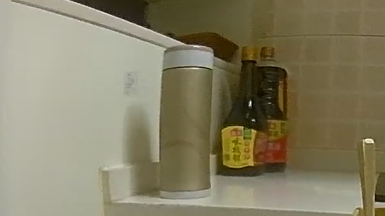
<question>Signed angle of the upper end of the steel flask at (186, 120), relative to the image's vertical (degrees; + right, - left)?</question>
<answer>2</answer>
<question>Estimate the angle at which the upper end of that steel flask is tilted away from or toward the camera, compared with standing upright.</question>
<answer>away from the camera by 2 degrees</answer>
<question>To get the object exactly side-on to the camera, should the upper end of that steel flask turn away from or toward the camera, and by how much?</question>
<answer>turn it toward the camera by 3 degrees</answer>
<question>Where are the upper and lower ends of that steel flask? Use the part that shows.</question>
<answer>(191, 43) and (186, 197)</answer>
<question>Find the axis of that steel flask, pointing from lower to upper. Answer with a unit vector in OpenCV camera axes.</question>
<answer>[0.01, -1.00, 0.09]</answer>
